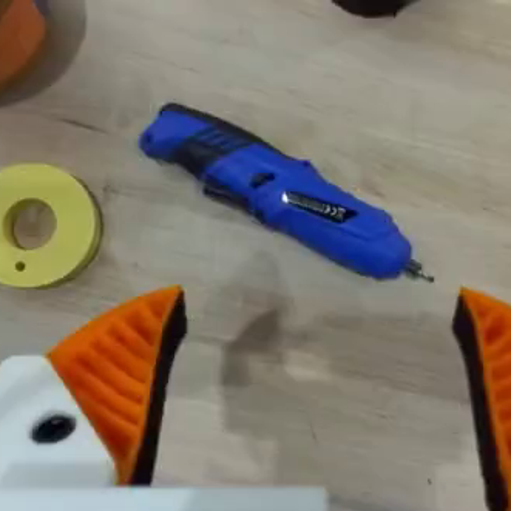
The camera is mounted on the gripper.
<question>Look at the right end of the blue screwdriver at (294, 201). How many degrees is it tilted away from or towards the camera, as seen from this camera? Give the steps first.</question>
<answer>Ends: right (432, 281); left (151, 117)
Axis, left to right (right, down, forward): (0.85, 0.51, -0.13)
Result: Towards by 7°.</answer>
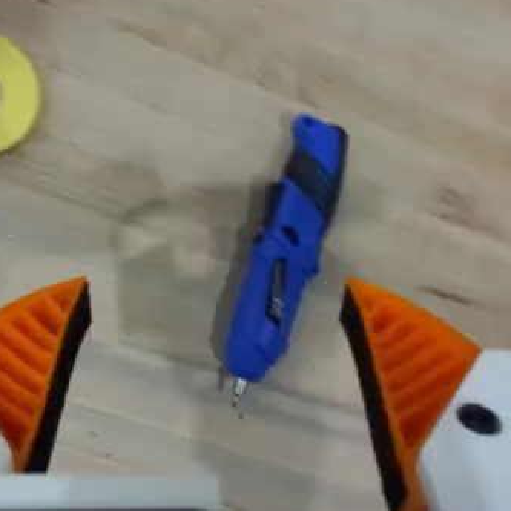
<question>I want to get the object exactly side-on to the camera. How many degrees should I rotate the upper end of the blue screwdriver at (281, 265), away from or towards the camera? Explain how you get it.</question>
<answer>Ends: upper (332, 121); lower (232, 405)
Axis, lower to upper (right, down, forward): (0.33, -0.94, 0.03)
Result: Turn it towards the camera by 2°.</answer>
